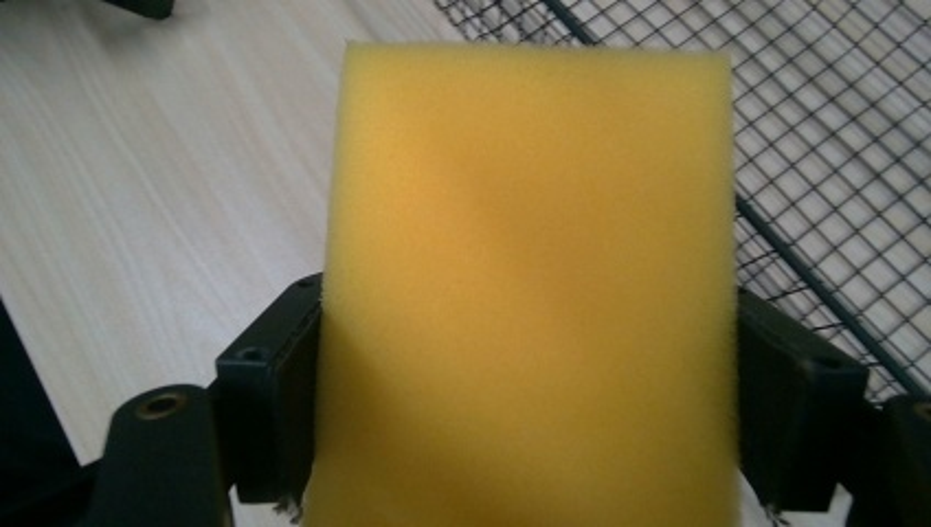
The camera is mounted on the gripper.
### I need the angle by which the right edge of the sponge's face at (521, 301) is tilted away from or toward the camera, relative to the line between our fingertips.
Toward by 2 degrees

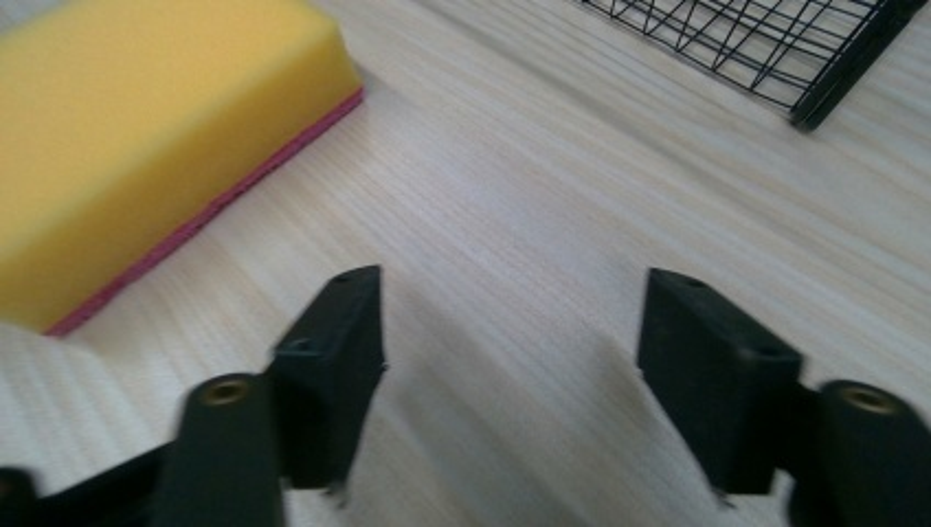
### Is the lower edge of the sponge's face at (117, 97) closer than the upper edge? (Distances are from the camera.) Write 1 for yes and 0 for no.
1

